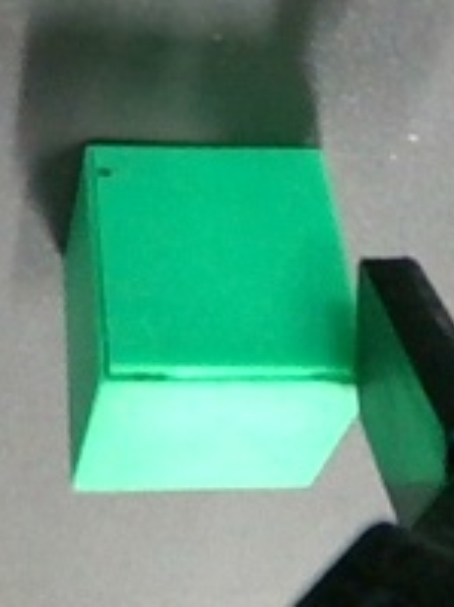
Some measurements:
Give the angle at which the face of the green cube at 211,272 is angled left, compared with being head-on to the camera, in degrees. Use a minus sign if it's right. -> -12
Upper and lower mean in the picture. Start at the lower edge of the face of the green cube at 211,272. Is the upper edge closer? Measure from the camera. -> no
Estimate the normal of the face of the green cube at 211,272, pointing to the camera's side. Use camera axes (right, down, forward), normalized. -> x=0.19, y=-0.45, z=-0.87
